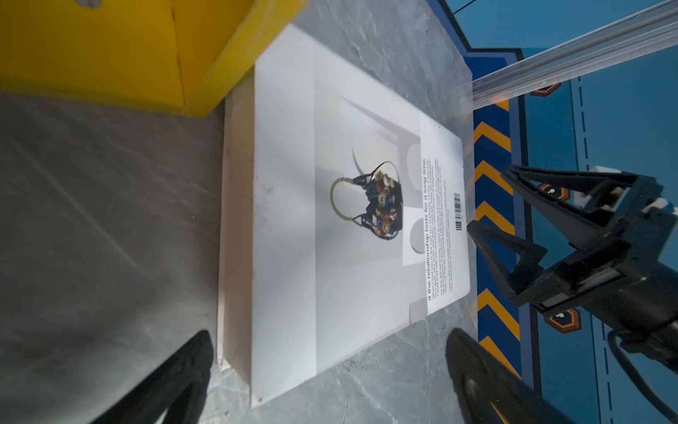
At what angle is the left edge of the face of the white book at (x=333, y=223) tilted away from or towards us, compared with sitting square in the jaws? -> towards by 43°
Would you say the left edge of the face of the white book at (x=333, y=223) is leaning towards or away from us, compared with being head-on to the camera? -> towards
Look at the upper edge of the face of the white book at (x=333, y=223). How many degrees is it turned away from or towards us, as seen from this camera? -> away by 2°
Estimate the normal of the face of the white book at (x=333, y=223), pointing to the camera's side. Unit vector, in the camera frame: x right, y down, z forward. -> (0.71, -0.06, -0.70)
